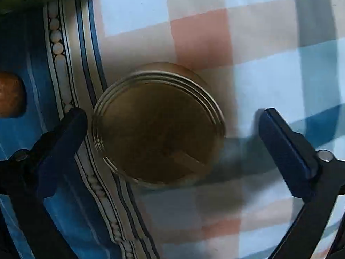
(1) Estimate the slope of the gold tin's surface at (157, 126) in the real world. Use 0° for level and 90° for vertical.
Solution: 2 degrees
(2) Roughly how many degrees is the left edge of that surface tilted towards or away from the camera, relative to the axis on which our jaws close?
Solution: 2 degrees away
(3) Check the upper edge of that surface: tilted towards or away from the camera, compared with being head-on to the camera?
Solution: towards
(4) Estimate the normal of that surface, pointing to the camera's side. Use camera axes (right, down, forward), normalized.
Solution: [-0.03, 0.40, -0.91]
